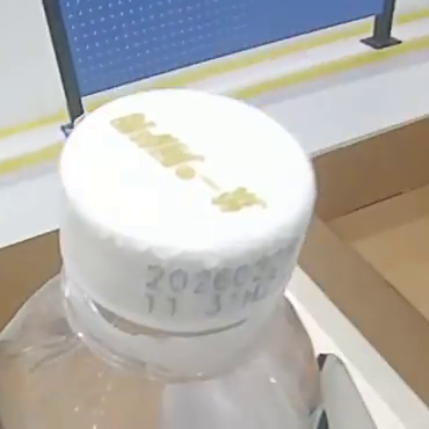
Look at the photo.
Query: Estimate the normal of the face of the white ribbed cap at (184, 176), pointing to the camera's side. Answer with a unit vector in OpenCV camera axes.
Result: (0.10, -0.71, -0.70)
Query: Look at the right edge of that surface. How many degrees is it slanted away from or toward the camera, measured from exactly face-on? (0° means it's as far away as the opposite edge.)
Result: Away by 5 degrees.
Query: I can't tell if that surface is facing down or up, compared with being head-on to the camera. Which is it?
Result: Up.
